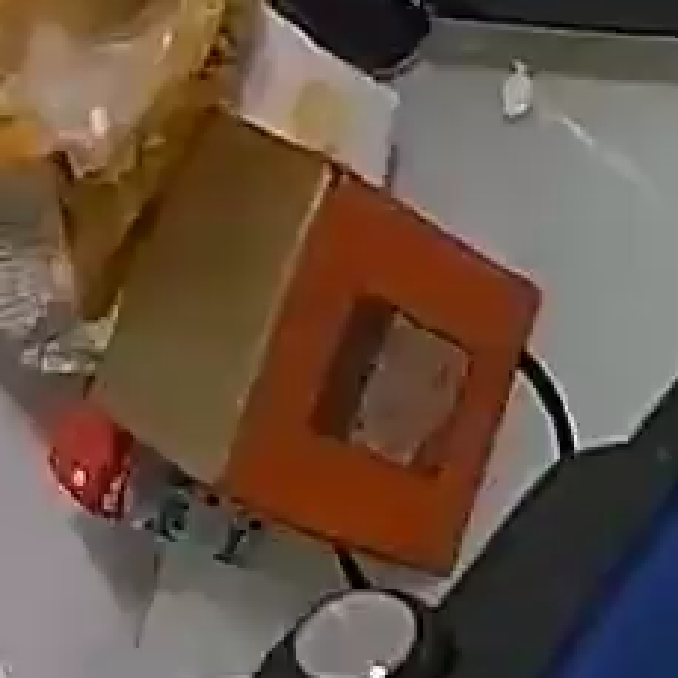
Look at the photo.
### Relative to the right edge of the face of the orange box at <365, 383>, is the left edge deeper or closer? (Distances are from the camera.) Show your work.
Normal (right, down, forward): (0.64, 0.29, -0.71)
Result: closer

